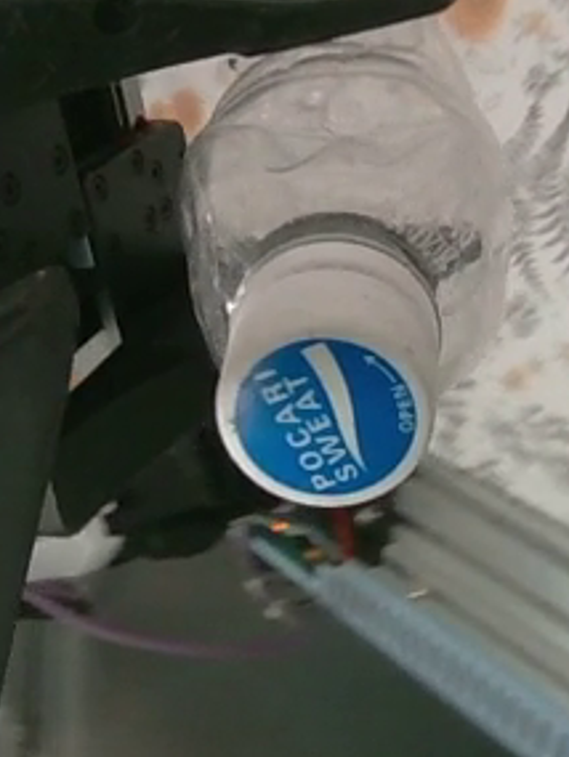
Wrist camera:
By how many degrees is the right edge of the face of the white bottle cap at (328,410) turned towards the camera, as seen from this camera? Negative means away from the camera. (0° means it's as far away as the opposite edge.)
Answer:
7
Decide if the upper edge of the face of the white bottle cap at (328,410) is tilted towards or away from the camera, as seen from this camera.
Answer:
Towards.
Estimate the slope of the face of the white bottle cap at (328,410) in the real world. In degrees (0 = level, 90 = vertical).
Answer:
45°.
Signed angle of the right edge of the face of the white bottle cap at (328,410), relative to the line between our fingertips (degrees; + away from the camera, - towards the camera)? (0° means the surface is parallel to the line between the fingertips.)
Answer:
-4
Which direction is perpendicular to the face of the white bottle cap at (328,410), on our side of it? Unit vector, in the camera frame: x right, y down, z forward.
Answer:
(-0.14, 0.51, -0.85)
